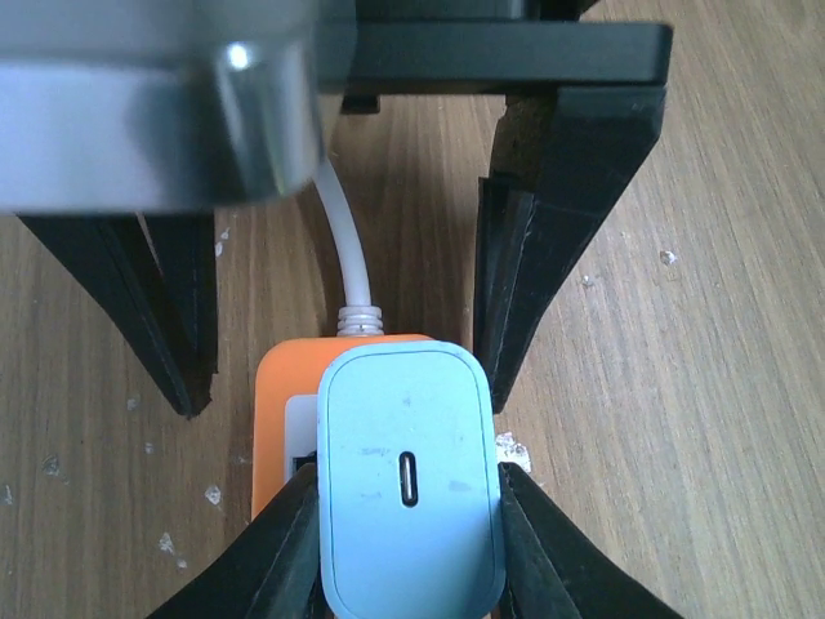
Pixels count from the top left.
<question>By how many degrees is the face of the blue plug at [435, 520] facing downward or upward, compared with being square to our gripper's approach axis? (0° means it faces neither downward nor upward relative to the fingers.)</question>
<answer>39° up</answer>
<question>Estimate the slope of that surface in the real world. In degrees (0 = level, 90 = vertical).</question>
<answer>3°</answer>
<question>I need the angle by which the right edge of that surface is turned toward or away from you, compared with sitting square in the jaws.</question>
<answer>2° away</answer>
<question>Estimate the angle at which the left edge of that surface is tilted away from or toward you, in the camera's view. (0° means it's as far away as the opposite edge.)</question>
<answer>4° toward</answer>
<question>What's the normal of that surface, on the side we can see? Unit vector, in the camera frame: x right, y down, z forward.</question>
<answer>(0.02, -0.25, -0.97)</answer>
